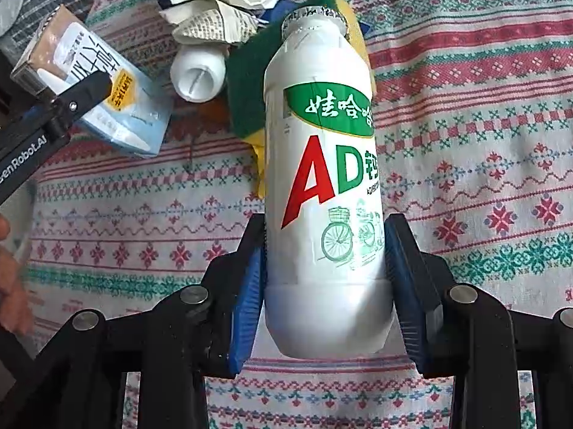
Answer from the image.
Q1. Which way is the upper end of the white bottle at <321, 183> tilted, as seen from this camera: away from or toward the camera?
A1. away

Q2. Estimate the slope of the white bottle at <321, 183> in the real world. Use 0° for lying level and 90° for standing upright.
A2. 6°

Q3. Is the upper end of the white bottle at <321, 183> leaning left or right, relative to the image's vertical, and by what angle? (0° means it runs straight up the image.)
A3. 3° left

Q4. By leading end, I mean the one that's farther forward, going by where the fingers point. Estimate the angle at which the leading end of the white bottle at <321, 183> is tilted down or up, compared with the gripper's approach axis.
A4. 53° up

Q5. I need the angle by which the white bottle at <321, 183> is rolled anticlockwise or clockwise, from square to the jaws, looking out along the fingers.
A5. 4° anticlockwise

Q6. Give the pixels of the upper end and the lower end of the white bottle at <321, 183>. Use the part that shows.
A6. <313, 7> and <331, 358>

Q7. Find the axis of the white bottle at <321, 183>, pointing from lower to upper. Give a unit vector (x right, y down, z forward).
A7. [-0.02, -0.99, 0.16]

